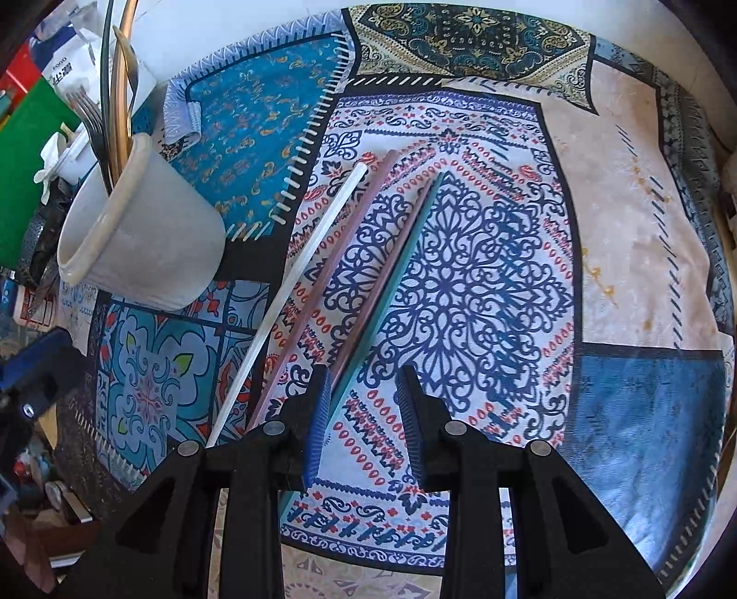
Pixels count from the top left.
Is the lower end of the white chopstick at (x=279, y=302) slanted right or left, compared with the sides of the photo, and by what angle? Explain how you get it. Ends: lower (x=209, y=447); upper (x=364, y=163)
Result: 29° left
